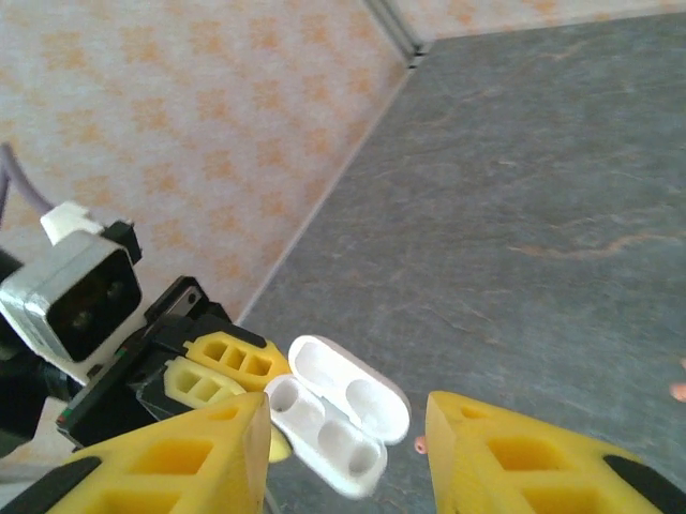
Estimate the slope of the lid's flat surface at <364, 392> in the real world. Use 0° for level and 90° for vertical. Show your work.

Normal (right, down, forward): x=-0.44, y=-0.04, z=-0.90
Up: x=-0.64, y=-0.46, z=-0.62
Result: 31 deg

